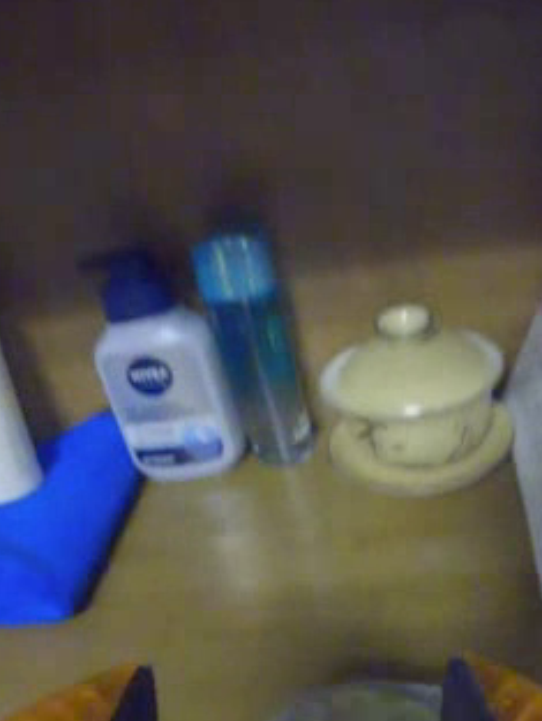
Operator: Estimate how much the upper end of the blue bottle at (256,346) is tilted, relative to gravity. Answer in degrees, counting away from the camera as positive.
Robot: -3
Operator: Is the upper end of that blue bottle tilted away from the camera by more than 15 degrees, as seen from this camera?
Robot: No.
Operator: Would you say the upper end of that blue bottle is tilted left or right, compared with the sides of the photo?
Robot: Left.
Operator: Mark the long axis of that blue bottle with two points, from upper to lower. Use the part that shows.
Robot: (222,229) and (291,463)
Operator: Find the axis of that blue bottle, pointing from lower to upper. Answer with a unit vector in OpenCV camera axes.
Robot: (-0.21, -0.85, -0.49)
